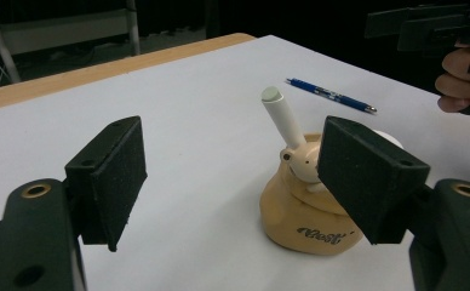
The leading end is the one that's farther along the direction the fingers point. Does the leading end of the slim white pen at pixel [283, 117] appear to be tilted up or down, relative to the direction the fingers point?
Down
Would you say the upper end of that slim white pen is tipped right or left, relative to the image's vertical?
Left
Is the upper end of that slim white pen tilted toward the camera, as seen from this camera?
Yes
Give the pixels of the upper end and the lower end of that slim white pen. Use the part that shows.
[266, 88] and [299, 146]
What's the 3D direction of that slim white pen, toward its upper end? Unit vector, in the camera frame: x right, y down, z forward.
(-0.48, -0.60, -0.64)
